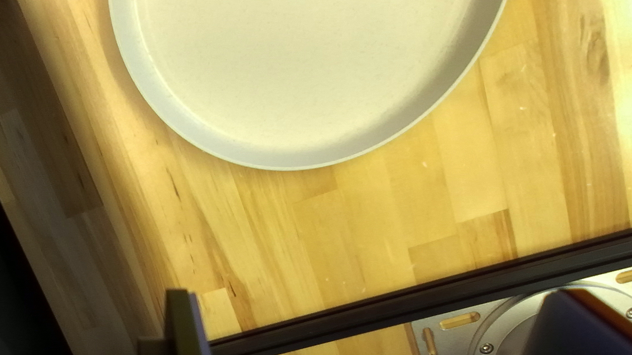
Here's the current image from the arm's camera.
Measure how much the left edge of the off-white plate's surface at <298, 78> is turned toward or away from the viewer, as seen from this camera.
Toward by 4°

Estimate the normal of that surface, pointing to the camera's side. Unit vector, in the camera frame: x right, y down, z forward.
x=0.10, y=0.20, z=-0.97

